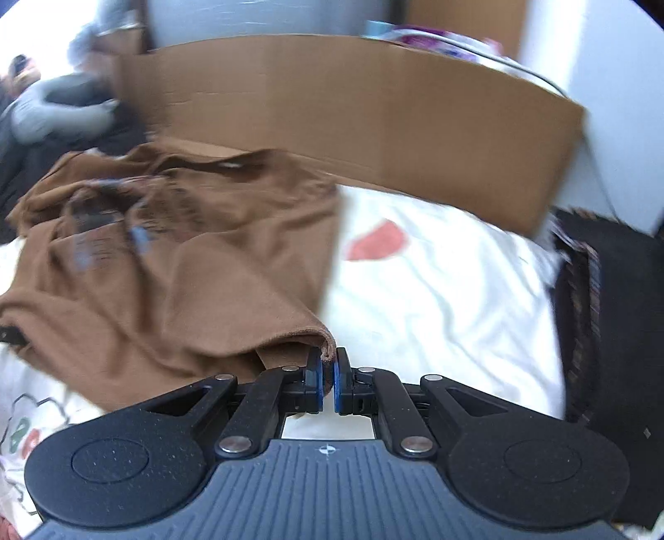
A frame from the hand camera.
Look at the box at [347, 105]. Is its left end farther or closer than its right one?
Farther.
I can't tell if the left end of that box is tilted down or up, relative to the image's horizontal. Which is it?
Up.
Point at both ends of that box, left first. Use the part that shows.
[114, 94] and [567, 184]
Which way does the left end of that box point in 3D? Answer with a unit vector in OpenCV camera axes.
(-0.87, -0.38, 0.32)
